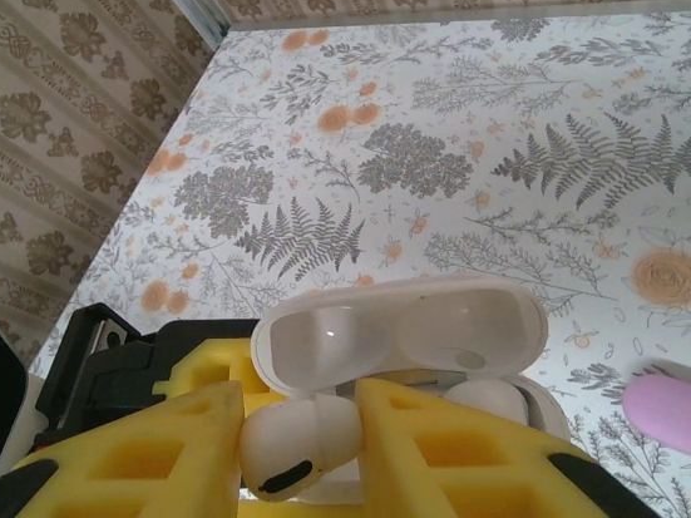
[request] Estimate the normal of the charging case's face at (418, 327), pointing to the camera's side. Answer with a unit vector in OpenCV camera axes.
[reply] [-0.02, 0.25, -0.97]
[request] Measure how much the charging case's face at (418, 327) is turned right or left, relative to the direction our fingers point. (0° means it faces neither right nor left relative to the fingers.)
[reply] 8° left.
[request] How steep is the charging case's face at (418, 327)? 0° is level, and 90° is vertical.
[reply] 44°.
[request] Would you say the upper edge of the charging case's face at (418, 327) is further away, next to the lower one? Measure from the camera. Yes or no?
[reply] No.
